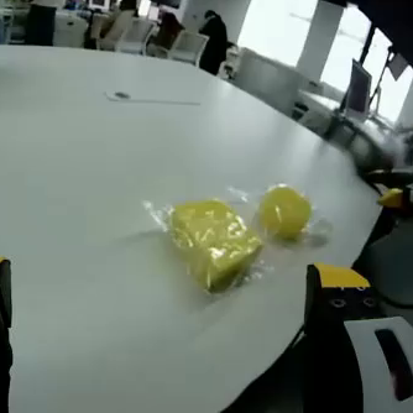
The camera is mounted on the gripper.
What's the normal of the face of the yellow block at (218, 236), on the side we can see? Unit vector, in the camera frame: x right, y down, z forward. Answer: (0.37, -0.70, -0.61)
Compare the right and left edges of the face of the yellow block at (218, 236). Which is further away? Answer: right
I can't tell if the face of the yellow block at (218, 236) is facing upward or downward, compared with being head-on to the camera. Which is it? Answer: up
